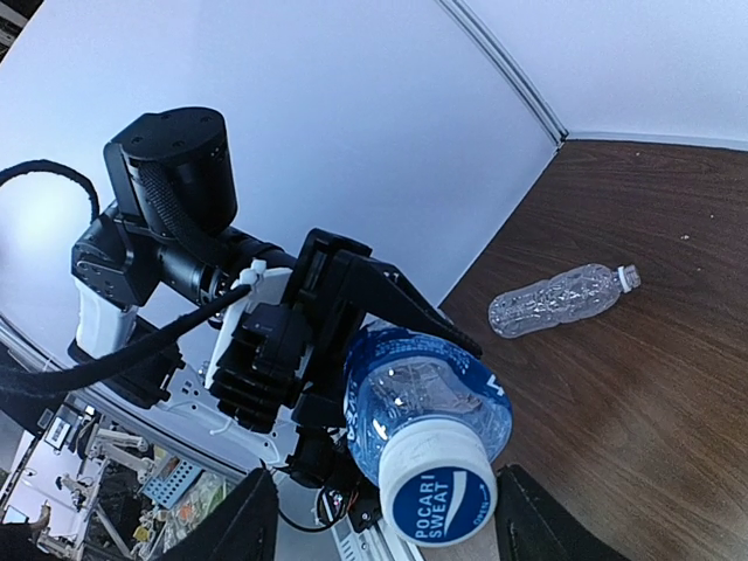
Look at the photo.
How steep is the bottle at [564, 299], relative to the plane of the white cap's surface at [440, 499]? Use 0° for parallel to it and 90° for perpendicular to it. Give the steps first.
Ends: left [489, 320]; right [638, 275]
Axis, right to left (right, down, forward): (-0.70, 0.29, 0.65)
Other normal: (-0.08, 0.06, -0.99)
Result: 35 deg.

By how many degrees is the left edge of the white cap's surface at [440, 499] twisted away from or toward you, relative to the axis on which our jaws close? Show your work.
Normal (right, down, forward): (-0.08, 0.06, -0.99)
Line between the fingertips: (1.00, -0.02, -0.03)
Result: 3 deg away.

